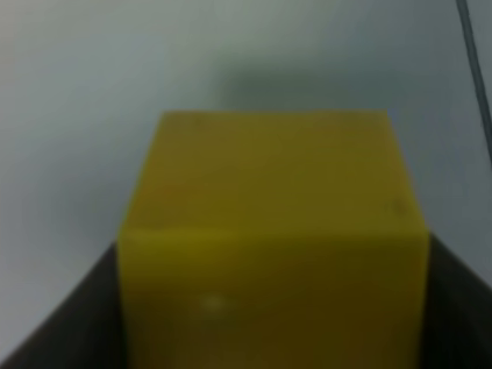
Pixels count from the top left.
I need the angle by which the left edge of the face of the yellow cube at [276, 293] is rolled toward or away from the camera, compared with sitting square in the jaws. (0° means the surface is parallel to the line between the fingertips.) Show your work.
Normal (right, down, forward): x=-0.01, y=0.36, z=-0.93
Line between the fingertips: x=1.00, y=0.00, z=0.04
Result: 3° away from the camera

